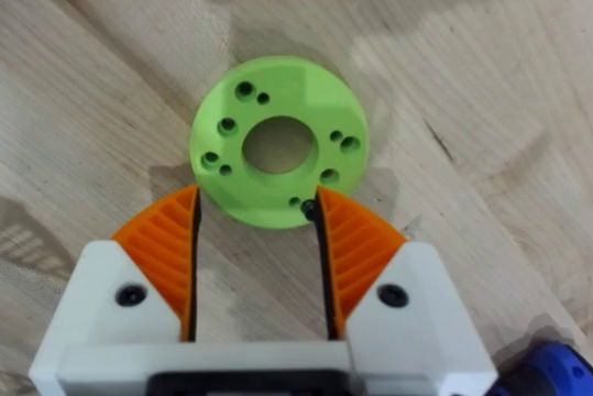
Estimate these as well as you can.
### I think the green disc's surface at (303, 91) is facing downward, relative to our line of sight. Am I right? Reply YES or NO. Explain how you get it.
Normal (right, down, forward): (0.13, 0.45, -0.89)
Result: YES

